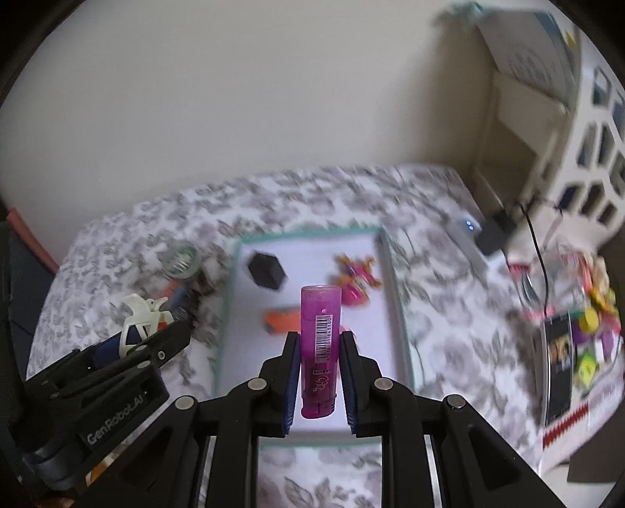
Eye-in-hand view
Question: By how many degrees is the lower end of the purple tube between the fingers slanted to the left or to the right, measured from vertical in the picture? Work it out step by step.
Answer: Ends: lower (319, 418); upper (320, 285)
Result: 1 deg left

